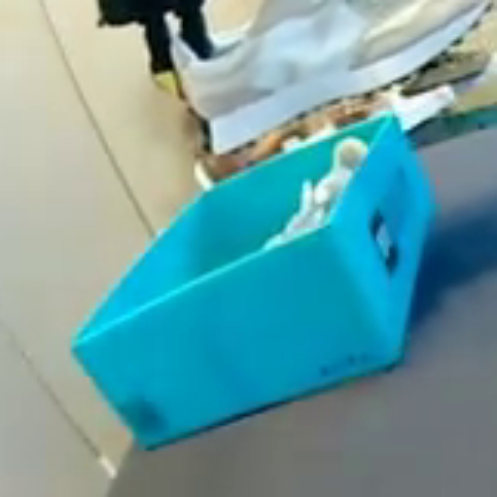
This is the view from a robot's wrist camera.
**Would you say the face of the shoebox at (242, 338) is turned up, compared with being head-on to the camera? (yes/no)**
No.

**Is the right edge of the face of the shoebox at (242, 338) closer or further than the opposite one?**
Closer.

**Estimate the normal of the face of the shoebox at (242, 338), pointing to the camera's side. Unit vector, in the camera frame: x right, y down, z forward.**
[-0.28, 0.45, -0.85]

